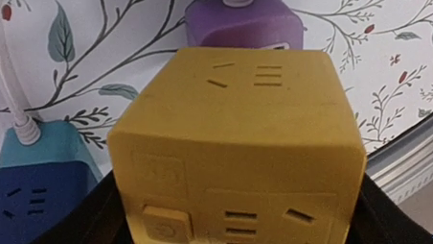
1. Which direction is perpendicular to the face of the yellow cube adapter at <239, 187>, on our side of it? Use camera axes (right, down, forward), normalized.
x=-0.16, y=0.49, z=-0.86
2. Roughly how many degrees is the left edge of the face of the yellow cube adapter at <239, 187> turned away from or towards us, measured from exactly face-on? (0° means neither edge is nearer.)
away from us by 7°
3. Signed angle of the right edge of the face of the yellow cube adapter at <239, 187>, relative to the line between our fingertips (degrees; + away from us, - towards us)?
-6
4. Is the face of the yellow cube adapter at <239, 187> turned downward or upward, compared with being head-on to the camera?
downward
